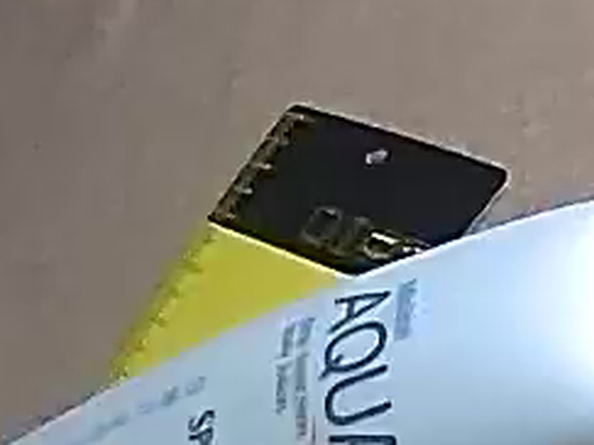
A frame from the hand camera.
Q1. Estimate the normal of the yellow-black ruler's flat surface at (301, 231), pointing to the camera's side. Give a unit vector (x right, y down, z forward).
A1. [-0.55, -0.54, -0.64]

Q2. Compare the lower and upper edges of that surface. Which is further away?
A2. the upper edge

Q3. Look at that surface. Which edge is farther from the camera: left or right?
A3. the left edge

